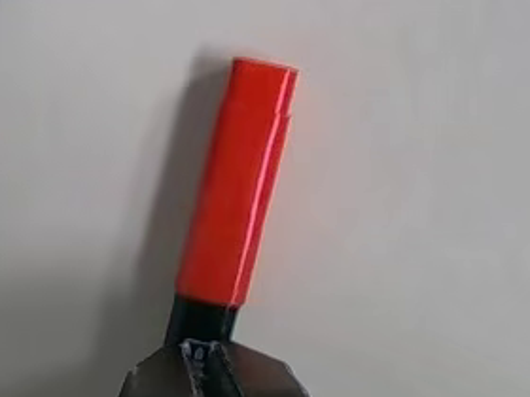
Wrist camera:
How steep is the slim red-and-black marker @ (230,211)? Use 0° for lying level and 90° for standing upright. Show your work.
Ends: lower (197,351); upper (264,62)
Axis, upper to lower (right, down, forward): x=-0.22, y=0.97, z=0.06
Up: x=0.04, y=0.10, z=-0.99
Result: 2°
